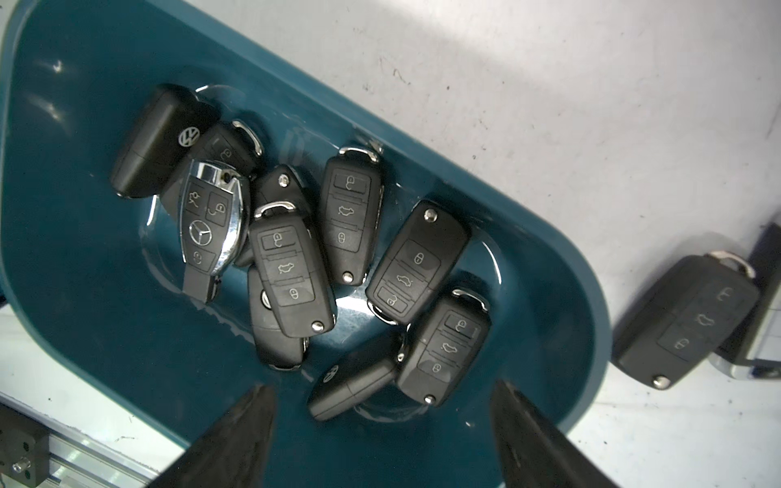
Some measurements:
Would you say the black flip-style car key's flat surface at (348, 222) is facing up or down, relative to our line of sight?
Down.
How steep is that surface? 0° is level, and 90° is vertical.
1°.
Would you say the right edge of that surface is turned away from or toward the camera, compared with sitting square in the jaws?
Toward the camera.
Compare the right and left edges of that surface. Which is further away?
The left edge.
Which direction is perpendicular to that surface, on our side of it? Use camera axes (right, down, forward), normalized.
[-0.14, 0.23, -0.96]
